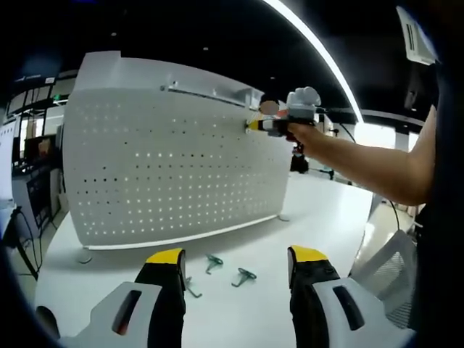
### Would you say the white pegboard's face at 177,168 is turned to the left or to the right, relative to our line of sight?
to the right

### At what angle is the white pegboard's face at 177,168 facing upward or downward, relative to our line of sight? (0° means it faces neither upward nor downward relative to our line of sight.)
11° downward

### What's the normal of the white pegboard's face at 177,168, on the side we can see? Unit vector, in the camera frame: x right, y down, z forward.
x=0.56, y=0.22, z=-0.80

